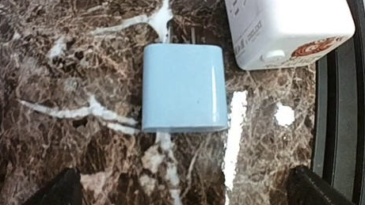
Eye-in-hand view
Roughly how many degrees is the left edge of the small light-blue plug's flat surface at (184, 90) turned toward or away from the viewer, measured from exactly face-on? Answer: Toward by 8 deg.
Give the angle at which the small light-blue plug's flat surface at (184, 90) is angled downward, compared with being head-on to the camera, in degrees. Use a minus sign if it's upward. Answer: -14
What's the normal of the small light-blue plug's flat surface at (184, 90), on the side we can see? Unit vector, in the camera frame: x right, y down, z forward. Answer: [0.13, -0.20, -0.97]
